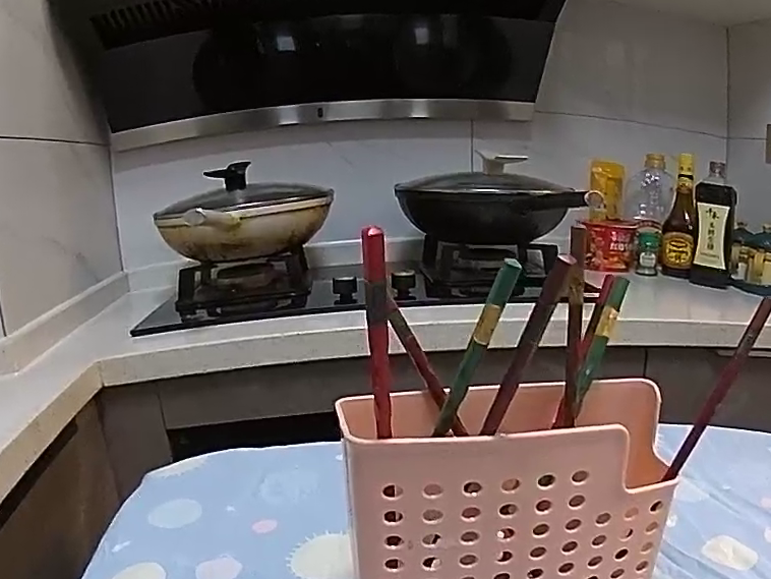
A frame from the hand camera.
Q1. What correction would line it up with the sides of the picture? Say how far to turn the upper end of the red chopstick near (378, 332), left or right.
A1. turn it 3° right

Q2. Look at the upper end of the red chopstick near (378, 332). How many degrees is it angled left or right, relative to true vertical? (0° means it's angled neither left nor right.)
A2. 1° left

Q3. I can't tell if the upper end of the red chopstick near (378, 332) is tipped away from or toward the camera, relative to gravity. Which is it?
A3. toward

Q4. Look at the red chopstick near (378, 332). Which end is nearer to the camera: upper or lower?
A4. upper

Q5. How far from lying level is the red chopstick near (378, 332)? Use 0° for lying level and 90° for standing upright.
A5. 73°

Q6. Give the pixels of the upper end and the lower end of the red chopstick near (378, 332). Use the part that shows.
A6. (373, 226) and (383, 439)

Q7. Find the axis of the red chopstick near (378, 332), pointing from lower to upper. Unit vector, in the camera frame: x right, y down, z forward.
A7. [-0.04, -0.88, -0.46]

